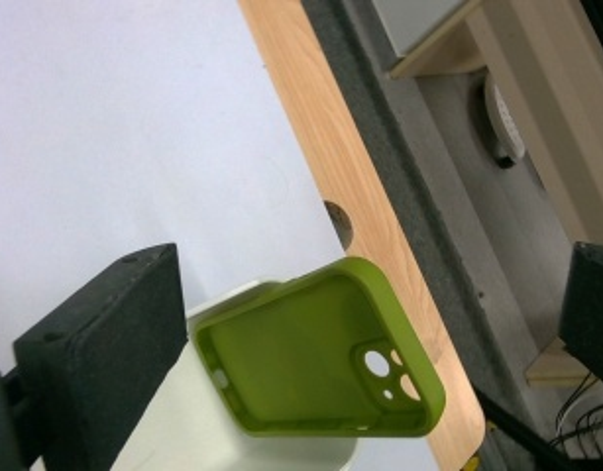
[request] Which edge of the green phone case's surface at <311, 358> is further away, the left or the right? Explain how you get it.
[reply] Normal (right, down, forward): x=-0.64, y=0.36, z=-0.67
Result: left
